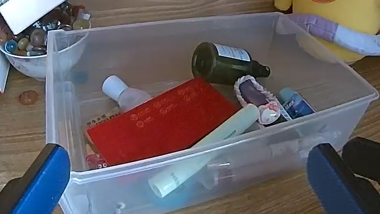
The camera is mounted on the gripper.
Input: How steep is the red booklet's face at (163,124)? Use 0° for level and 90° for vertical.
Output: 7 degrees
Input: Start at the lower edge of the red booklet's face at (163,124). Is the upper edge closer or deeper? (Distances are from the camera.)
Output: deeper
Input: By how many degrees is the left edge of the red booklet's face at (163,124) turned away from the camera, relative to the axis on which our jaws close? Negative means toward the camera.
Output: -8
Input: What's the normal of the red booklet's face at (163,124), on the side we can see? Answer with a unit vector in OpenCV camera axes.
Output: [0.15, -0.65, -0.75]
